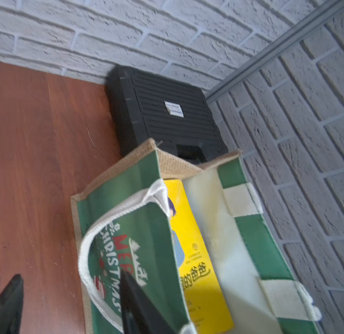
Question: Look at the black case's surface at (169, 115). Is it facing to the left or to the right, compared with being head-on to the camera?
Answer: right

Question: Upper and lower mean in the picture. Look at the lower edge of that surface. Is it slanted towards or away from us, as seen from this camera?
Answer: towards

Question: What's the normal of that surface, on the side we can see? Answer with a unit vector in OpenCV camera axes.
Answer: [0.72, -0.38, -0.57]

